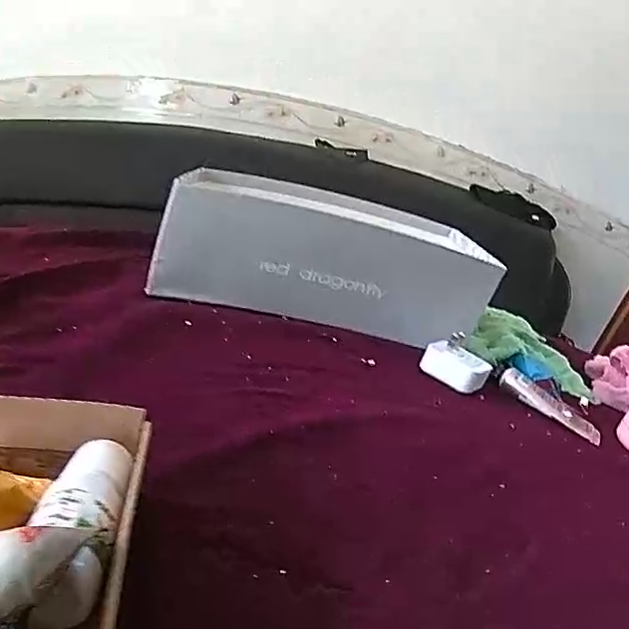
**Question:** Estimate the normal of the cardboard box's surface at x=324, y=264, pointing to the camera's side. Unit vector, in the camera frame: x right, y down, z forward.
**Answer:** x=0.06, y=0.29, z=-0.96

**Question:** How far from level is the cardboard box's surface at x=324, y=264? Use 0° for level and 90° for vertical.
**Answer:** 88°

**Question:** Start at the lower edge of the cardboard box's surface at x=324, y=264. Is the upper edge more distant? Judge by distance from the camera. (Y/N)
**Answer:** N

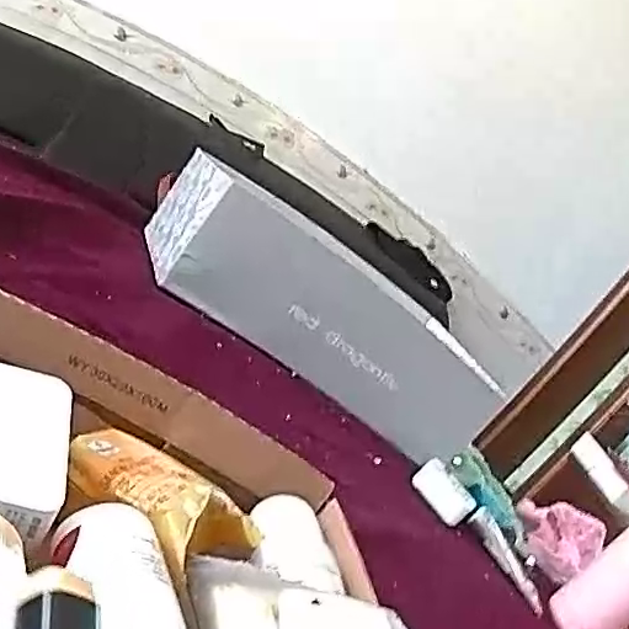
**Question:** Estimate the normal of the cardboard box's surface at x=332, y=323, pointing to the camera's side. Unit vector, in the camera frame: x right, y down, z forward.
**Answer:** x=0.23, y=0.32, z=-0.92

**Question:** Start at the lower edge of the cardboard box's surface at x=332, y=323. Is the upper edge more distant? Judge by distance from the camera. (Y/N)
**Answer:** N

